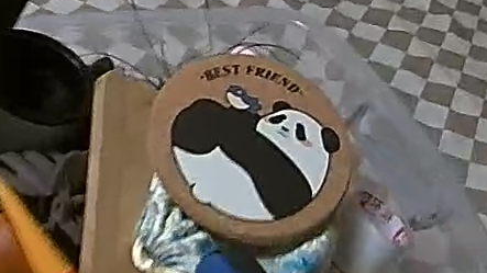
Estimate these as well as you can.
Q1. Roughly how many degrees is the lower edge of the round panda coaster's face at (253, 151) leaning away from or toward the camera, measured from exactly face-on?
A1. 34° toward

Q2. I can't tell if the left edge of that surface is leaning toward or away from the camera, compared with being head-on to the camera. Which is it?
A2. toward

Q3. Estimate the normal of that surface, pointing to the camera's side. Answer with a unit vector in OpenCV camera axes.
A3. (0.27, -0.55, -0.79)

